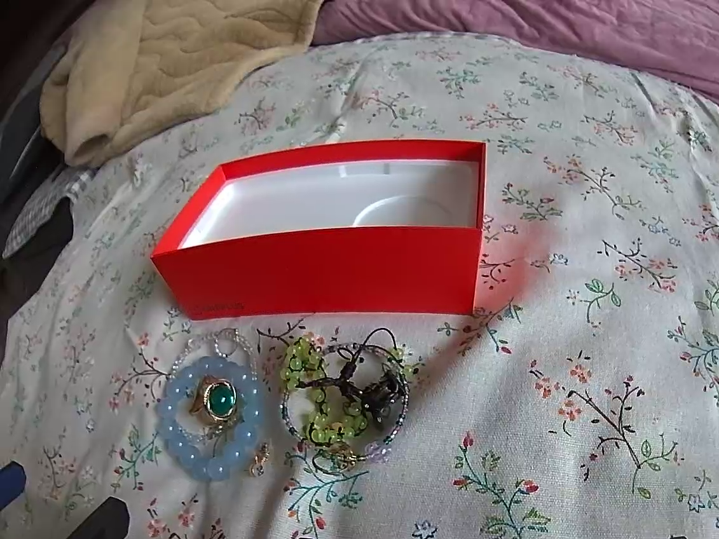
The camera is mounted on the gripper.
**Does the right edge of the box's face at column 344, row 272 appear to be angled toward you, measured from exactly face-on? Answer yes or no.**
yes

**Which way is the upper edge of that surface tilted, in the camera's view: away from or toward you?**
toward

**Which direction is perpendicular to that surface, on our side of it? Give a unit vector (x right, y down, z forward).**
(-0.20, 0.68, -0.71)

